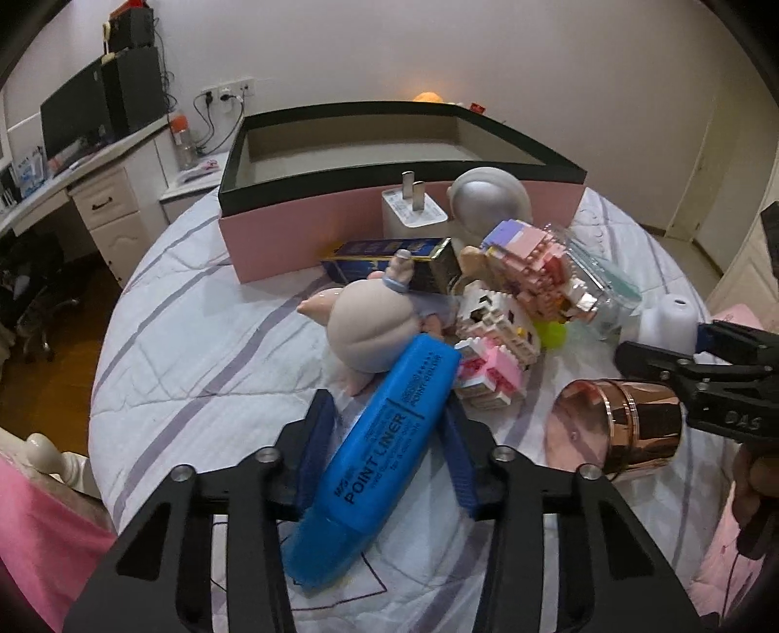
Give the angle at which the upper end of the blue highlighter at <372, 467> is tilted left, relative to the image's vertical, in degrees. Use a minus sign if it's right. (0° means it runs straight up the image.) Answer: -29
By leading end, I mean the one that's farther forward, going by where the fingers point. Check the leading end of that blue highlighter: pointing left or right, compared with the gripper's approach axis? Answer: right
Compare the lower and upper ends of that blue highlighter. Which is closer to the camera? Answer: lower
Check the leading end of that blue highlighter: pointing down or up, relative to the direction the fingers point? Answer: up
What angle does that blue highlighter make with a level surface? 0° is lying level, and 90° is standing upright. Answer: 5 degrees
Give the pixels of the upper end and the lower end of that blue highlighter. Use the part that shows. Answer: <438, 340> and <299, 585>
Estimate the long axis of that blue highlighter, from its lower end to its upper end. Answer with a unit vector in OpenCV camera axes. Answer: (0.45, -0.71, 0.55)
